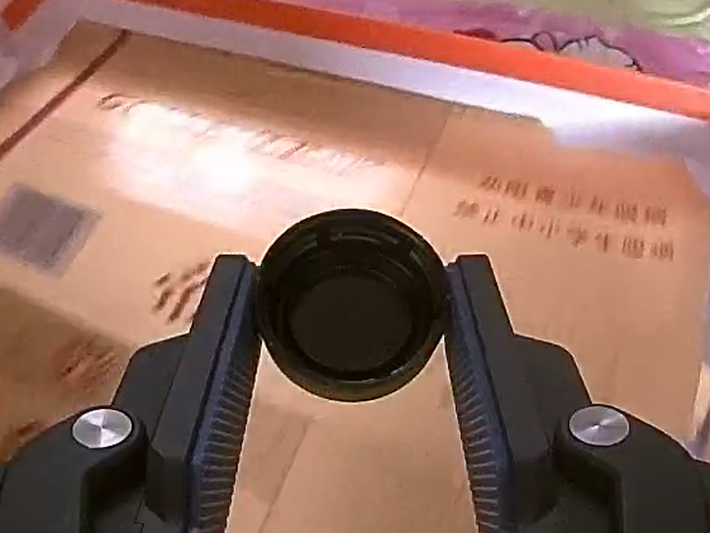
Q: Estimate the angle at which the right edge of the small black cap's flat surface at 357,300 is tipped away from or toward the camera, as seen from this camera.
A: 5° toward
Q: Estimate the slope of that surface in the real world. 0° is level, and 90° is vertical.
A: 33°
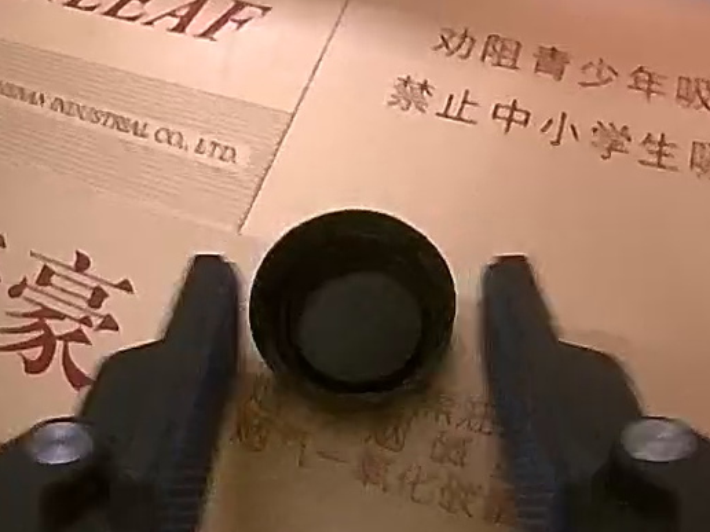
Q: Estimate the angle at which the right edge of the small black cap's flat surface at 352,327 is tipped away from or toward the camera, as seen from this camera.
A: 6° toward
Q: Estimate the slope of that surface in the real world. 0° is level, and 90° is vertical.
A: 10°
